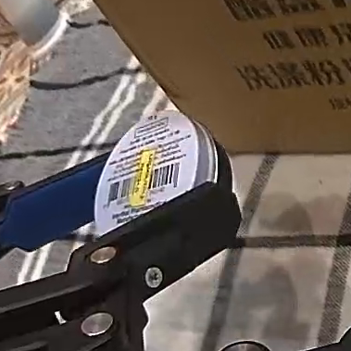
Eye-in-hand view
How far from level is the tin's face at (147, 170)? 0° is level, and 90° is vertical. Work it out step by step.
Normal (right, down, forward): [-0.66, -0.43, -0.62]
Up: [-0.60, -0.52, -0.61]
Result: 6°
